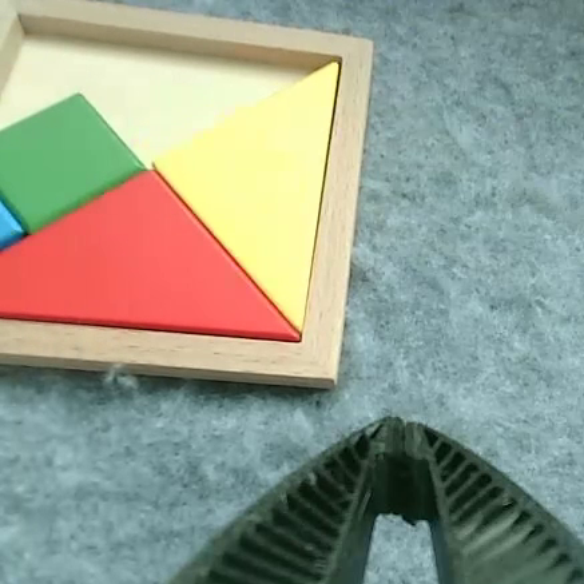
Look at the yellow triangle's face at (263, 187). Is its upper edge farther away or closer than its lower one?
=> Farther away.
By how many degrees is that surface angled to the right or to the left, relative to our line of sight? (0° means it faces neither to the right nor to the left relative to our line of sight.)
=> 6 degrees left.
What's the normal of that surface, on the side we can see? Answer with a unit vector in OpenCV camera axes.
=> x=-0.07, y=-0.43, z=-0.90
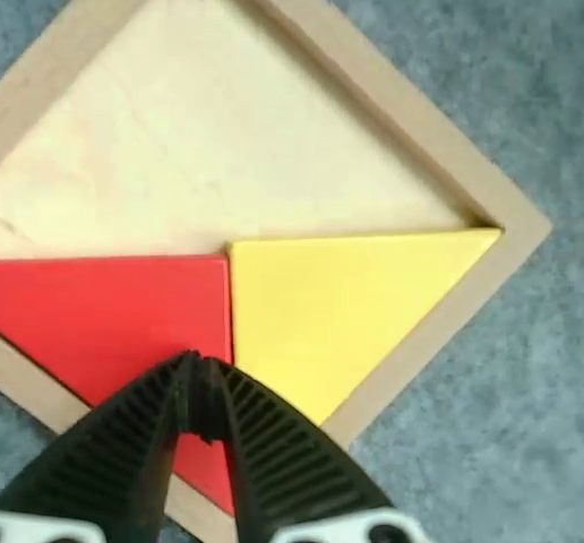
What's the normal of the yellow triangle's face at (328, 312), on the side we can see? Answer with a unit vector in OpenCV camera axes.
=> x=0.22, y=0.13, z=-0.97
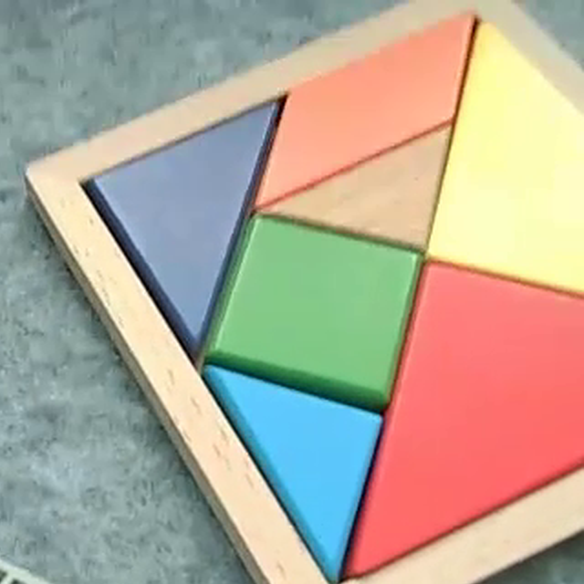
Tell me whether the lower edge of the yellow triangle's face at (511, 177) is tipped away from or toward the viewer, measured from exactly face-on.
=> Toward.
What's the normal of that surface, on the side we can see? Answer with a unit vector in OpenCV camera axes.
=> x=0.21, y=-0.52, z=-0.83
